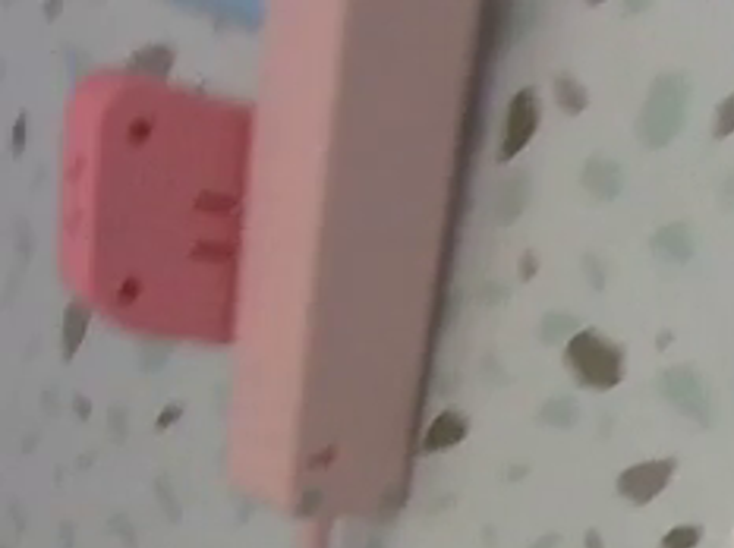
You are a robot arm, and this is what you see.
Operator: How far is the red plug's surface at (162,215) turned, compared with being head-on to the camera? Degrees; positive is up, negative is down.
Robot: -13
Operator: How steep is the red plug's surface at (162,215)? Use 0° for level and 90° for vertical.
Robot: 79 deg
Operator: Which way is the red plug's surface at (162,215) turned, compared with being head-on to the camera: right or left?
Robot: right
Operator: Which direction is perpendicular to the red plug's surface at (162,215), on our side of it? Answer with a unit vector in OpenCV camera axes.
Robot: [0.47, 0.24, -0.85]
